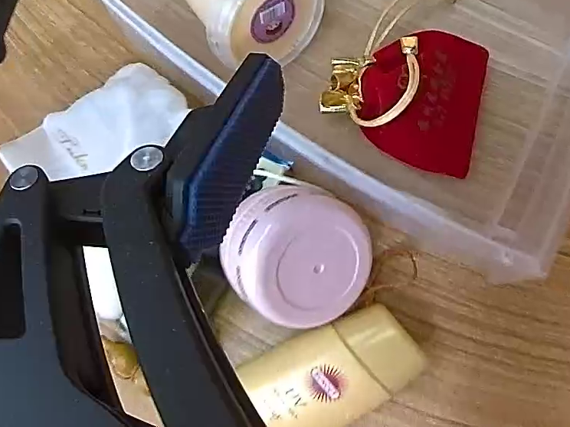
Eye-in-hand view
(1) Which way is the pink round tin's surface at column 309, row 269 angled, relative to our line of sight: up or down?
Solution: down
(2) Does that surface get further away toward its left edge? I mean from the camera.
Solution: no
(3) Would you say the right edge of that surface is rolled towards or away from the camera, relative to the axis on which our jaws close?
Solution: away
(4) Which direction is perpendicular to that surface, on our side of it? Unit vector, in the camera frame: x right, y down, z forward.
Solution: x=0.48, y=0.30, z=-0.82
